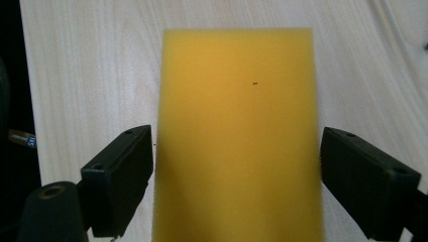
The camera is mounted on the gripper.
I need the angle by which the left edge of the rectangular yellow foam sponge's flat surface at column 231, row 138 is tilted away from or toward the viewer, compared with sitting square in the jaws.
3° away

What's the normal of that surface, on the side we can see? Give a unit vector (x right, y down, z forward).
x=-0.04, y=-0.12, z=-0.99

